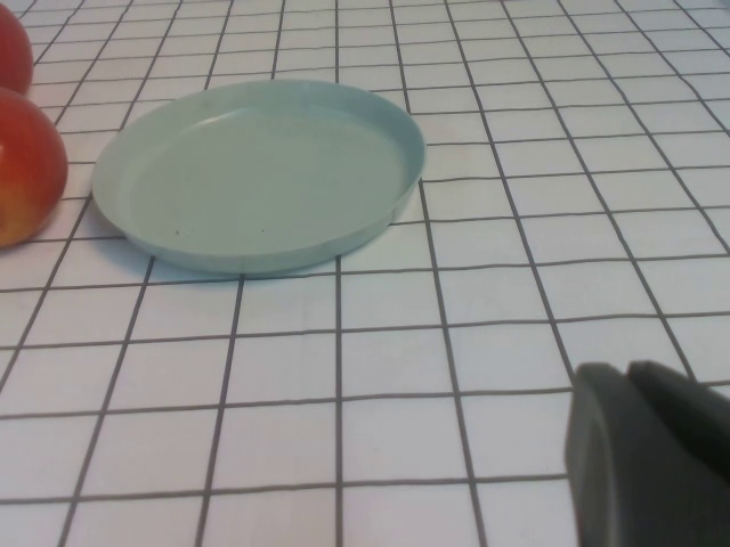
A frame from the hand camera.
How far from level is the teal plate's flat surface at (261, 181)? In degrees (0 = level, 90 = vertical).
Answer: 1°.
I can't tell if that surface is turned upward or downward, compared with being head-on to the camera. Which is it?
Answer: Up.
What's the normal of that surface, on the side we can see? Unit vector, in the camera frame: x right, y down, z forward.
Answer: (-0.01, -0.74, -0.67)
